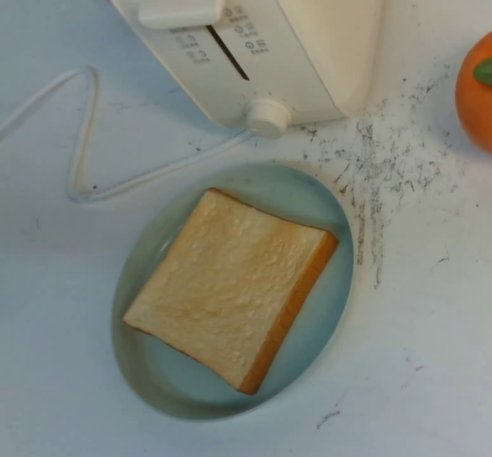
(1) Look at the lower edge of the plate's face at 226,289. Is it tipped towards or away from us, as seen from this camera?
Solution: towards us
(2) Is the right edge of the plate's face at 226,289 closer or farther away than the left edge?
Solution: closer
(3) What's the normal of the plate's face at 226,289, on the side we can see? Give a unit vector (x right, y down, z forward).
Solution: [-0.52, -0.41, -0.75]
